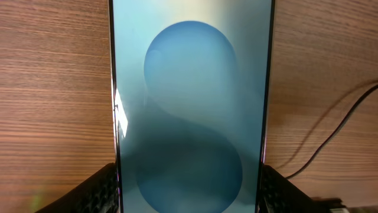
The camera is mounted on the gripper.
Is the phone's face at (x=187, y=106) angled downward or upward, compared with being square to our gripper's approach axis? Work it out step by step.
Normal (right, down, forward): (0.07, 0.14, -0.99)
Fingers: (0.01, -0.44, 0.90)
Result: Up

